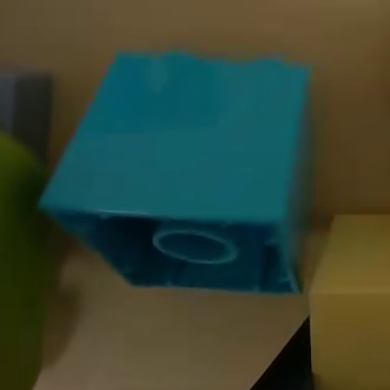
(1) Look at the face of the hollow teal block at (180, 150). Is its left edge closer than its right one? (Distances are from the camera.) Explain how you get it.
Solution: Normal (right, down, forward): x=-0.23, y=-0.42, z=-0.88
Result: no
